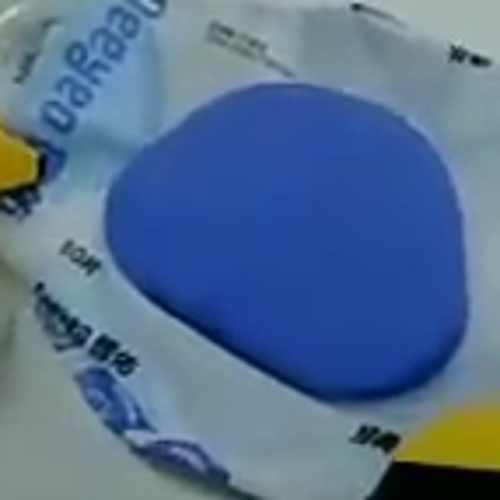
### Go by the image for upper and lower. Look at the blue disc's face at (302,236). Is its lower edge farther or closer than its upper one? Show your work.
Normal (right, down, forward): [-0.52, -0.42, -0.74]
Result: Closer.

